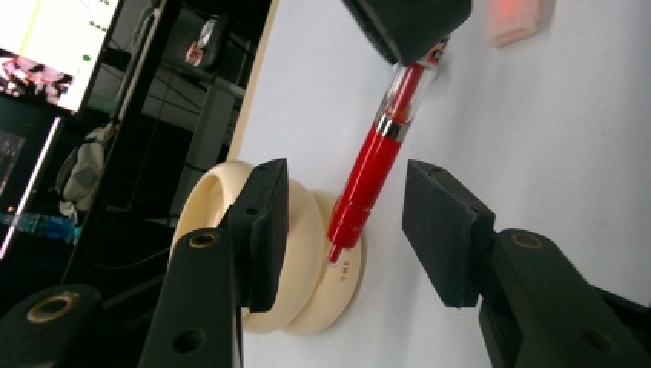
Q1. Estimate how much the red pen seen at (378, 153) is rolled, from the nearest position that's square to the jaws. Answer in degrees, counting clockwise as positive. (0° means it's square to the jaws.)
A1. 22

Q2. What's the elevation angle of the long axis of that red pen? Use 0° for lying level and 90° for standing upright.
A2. 7°

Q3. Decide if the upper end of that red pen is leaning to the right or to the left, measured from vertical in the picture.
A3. right

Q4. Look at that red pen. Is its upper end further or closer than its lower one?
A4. closer

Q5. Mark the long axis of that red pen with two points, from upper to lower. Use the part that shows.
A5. (433, 33) and (329, 262)

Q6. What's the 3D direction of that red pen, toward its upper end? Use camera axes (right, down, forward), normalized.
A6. [0.37, -0.89, -0.27]

